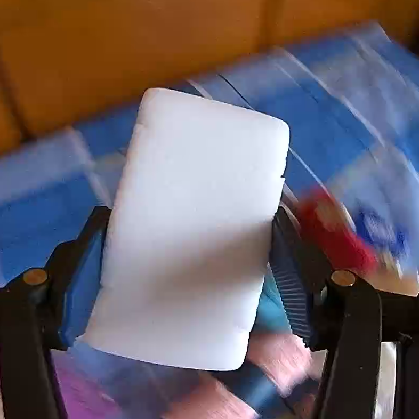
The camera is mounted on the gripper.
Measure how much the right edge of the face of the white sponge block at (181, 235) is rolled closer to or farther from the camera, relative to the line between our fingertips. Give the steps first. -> Normal (right, down, forward): (0.13, -0.04, -0.99)
Line between the fingertips: (1.00, -0.01, 0.08)
Result: farther by 3°
